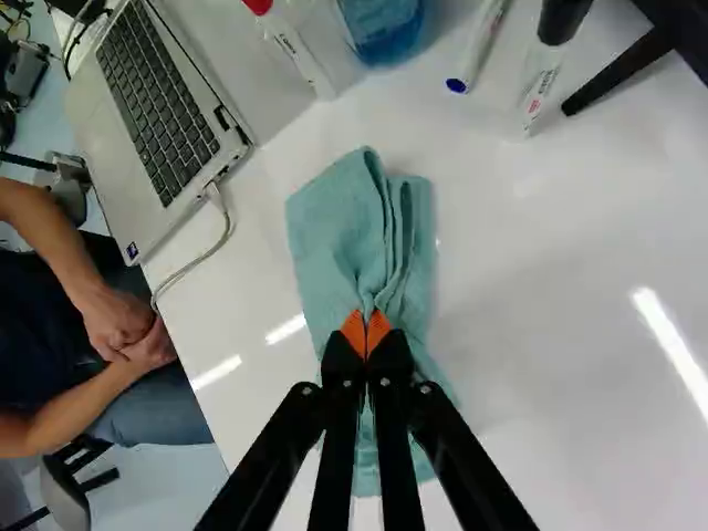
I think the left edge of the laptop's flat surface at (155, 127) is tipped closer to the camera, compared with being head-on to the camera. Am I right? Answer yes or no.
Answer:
No
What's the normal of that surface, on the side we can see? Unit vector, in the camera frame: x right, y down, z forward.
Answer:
x=-0.36, y=-0.02, z=-0.93
